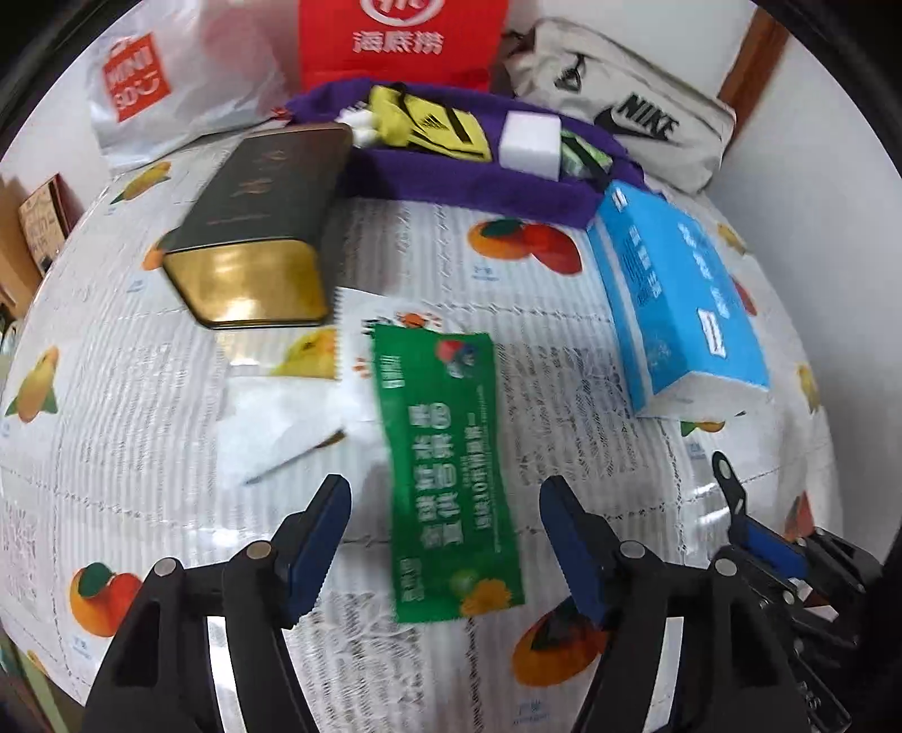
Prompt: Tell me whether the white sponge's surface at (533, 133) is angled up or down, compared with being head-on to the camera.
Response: Up

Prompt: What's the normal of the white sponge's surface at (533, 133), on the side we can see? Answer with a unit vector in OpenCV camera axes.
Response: x=-0.12, y=-0.38, z=-0.92

